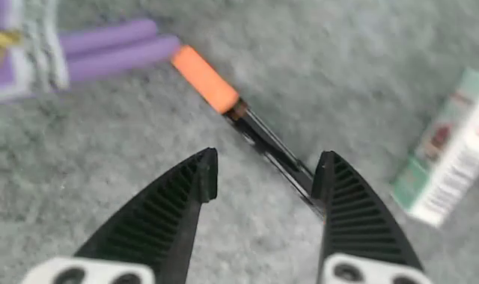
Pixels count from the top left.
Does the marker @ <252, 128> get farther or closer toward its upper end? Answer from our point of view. closer
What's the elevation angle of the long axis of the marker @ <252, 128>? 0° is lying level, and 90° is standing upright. 5 deg
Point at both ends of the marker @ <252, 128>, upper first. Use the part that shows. <177, 50> and <330, 209>
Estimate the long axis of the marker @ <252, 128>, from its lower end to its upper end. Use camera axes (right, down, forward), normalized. [-0.65, -0.65, -0.38]
